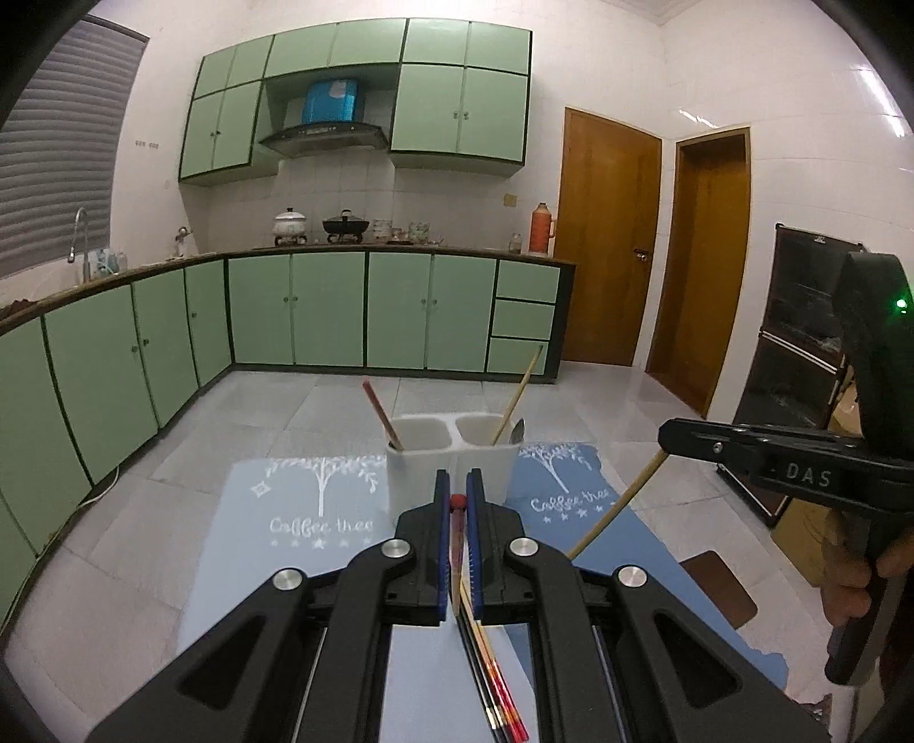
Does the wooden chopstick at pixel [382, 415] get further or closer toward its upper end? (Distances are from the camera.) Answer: closer
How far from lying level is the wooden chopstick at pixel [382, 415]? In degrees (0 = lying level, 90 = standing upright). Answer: 61 degrees
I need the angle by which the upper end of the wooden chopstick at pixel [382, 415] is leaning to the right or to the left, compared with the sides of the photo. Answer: to the left by 28 degrees
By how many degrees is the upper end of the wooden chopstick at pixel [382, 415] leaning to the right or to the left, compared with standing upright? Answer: to the left by 19 degrees
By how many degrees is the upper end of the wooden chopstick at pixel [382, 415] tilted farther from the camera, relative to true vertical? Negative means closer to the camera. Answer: -23
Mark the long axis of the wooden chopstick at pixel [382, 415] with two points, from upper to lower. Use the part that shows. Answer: [364, 379] and [401, 451]
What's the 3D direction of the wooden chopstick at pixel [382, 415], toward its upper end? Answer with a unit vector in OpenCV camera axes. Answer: x=-0.14, y=-0.67, z=-0.73
